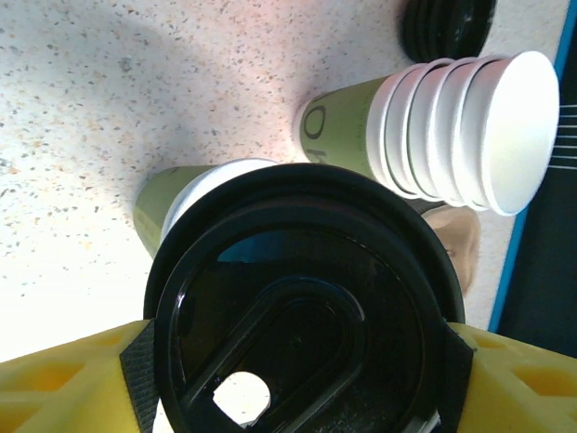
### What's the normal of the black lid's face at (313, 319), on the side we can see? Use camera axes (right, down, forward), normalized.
[-0.07, 0.09, -0.99]

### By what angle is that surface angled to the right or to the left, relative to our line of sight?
0 degrees

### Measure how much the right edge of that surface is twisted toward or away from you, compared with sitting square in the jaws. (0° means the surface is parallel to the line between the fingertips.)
toward me by 3 degrees

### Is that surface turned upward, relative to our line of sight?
no

